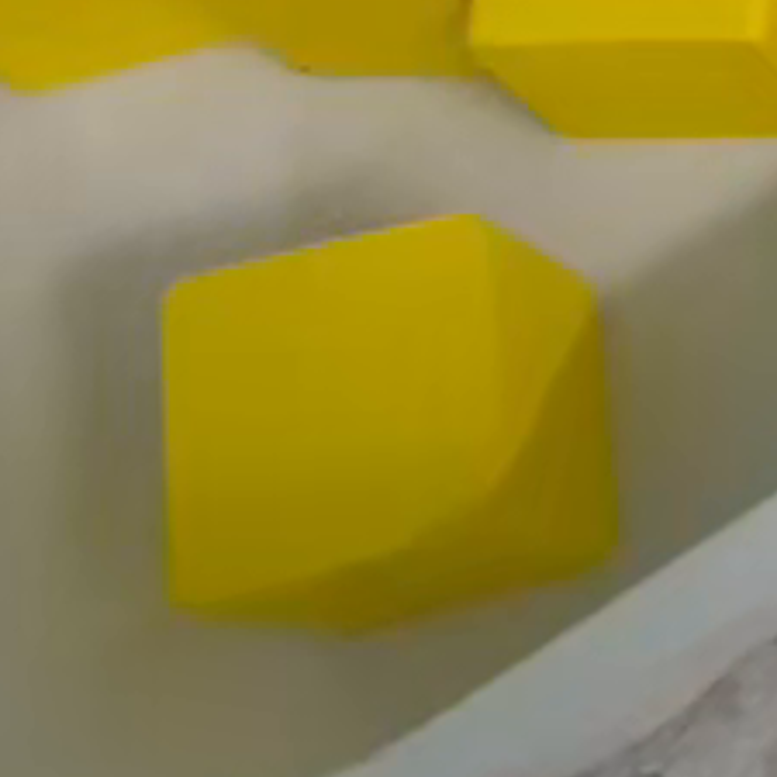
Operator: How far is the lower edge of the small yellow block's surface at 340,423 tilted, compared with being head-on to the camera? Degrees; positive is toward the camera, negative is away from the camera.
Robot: 11
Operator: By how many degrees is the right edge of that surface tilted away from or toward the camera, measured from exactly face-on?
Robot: 24° toward
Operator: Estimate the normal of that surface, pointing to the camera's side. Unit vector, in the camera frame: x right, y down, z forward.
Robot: (-0.39, -0.19, -0.90)
